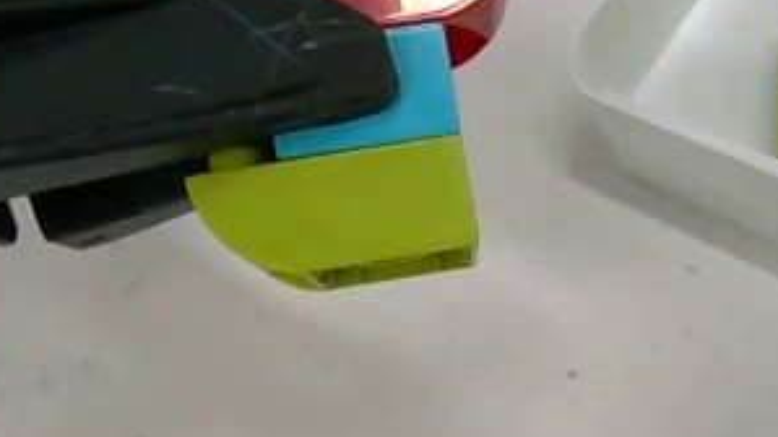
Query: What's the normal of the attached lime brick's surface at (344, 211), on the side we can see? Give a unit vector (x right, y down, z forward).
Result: (-0.06, 0.21, -0.98)
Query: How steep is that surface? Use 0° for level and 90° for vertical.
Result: 48°.
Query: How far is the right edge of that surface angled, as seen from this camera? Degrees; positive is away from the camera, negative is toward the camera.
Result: -6
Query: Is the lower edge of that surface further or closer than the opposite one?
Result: Further.
